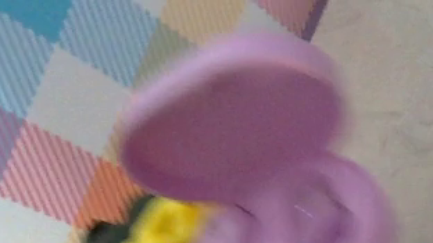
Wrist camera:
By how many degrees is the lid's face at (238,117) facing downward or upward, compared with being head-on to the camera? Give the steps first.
Normal (right, down, forward): [-0.03, 0.75, -0.66]
Result: 48 degrees down

